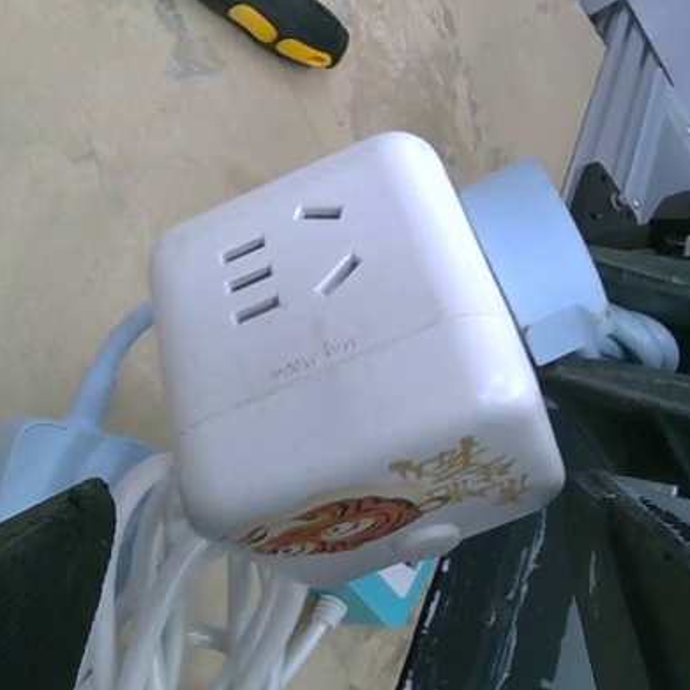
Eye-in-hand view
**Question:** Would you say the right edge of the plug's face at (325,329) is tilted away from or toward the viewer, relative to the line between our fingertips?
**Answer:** toward

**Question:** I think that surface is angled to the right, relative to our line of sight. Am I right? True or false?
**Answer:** false

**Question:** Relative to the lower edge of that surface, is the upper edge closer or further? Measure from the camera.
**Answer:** further

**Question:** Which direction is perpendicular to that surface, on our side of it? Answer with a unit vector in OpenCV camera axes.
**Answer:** x=-0.26, y=-0.34, z=-0.90

